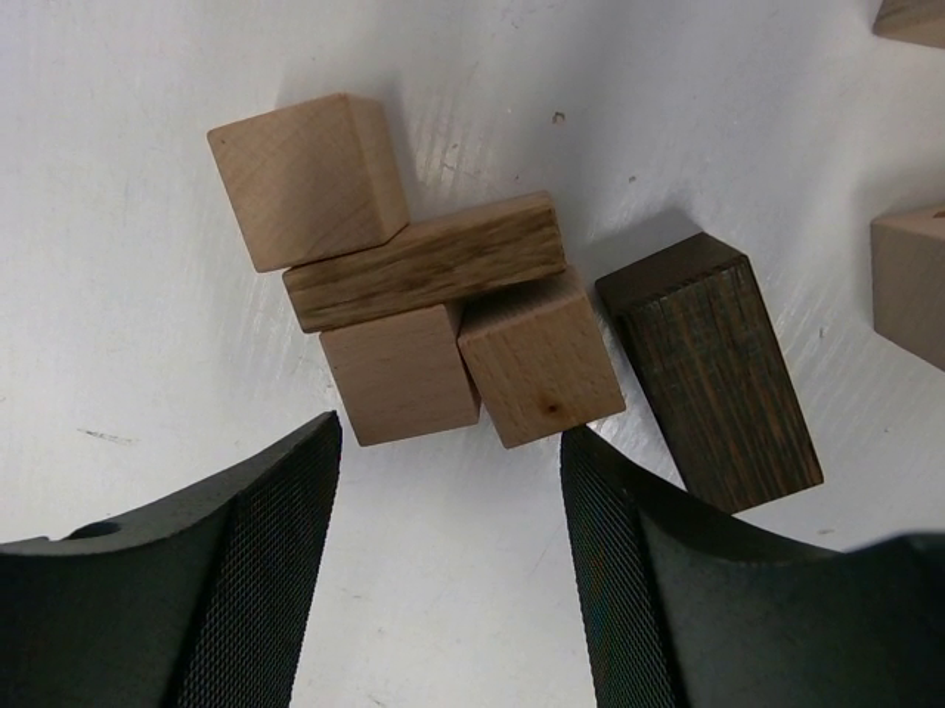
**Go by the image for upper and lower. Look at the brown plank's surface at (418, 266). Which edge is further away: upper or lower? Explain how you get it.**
Normal (right, down, forward): (-0.06, 0.32, -0.95)
Result: the lower edge

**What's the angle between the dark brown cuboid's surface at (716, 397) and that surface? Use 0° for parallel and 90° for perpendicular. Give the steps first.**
Normal (right, down, forward): (-0.02, 0.32, -0.95)
Other normal: (-0.06, 0.32, -0.95)
Result: 2°

